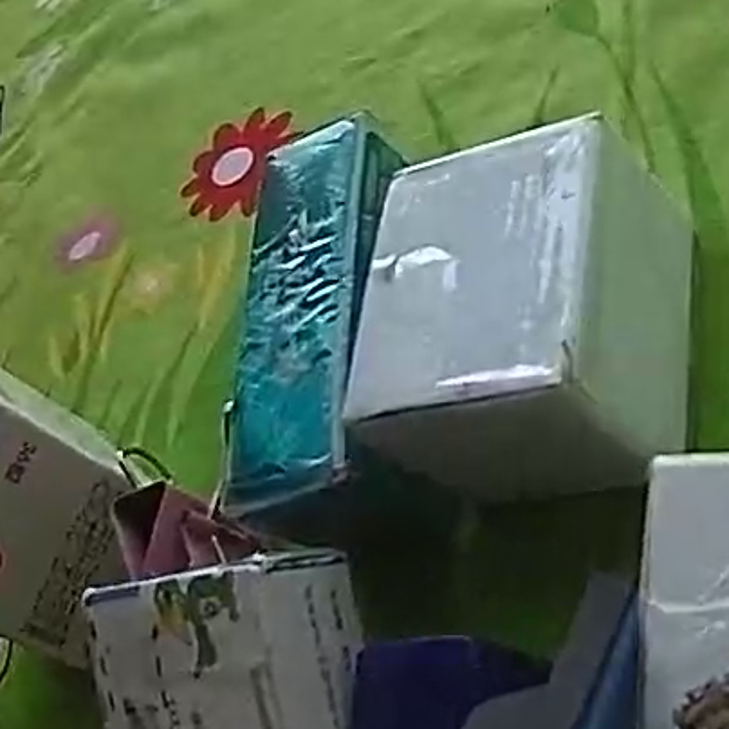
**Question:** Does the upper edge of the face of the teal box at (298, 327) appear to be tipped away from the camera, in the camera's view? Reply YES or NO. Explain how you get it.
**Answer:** Normal (right, down, forward): (-0.62, -0.39, -0.68)
Result: YES

